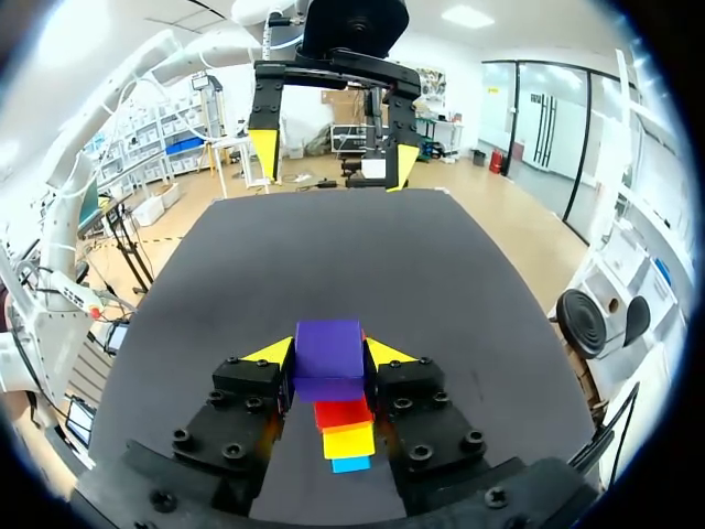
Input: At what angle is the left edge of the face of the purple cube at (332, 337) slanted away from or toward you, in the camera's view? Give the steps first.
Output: Normal (right, down, forward): x=0.00, y=-0.83, z=-0.56
Result: Away by 4 deg
